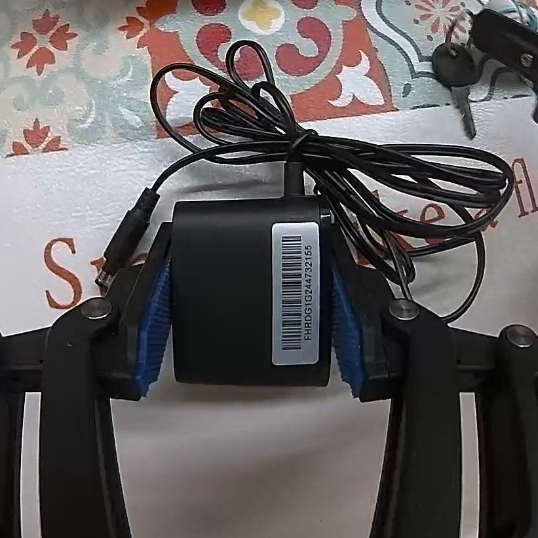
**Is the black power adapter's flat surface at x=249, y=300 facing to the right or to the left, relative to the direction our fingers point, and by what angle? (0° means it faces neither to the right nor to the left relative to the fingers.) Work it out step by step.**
Normal (right, down, forward): [-0.04, 0.06, -1.00]
Fingers: [-0.06, -0.57, 0.82]
Result: 7° left

